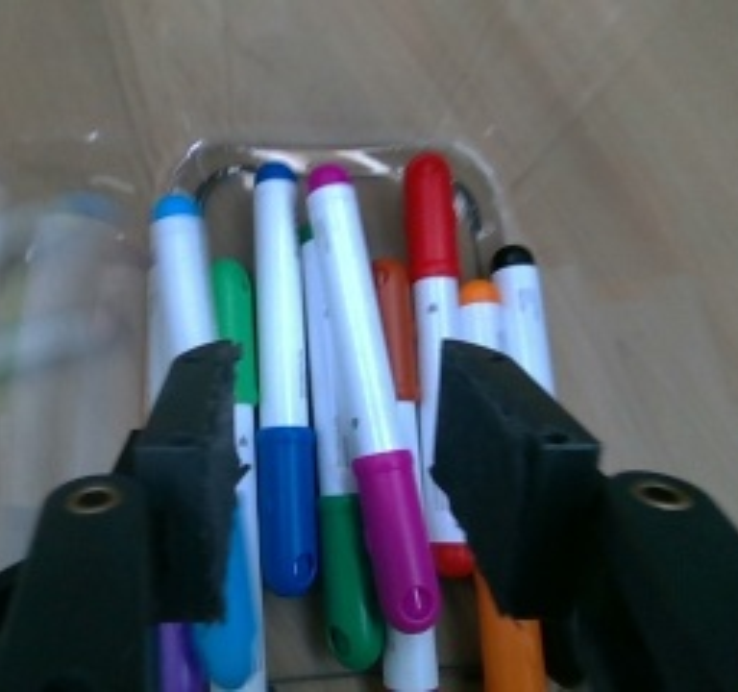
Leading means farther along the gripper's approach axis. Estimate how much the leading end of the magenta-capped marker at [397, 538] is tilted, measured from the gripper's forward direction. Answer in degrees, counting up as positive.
57
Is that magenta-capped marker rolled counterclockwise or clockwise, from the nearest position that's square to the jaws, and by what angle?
counterclockwise by 10°
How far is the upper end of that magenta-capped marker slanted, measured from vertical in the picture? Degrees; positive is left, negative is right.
10
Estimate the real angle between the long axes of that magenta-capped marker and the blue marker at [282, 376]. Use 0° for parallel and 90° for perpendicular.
6°
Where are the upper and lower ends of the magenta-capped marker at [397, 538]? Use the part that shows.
[381, 453] and [414, 631]
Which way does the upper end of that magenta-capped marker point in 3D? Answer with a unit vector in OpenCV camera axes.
x=-0.18, y=-0.96, z=0.23
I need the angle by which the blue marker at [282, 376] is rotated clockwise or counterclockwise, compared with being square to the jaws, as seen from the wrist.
counterclockwise by 3°
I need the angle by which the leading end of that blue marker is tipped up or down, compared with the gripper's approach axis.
up by 59°
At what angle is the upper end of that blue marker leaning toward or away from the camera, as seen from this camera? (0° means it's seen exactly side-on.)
away from the camera by 12°
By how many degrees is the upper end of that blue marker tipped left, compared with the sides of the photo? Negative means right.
2
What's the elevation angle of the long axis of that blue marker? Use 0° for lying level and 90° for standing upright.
1°
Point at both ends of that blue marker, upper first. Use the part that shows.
[273, 162] and [291, 595]
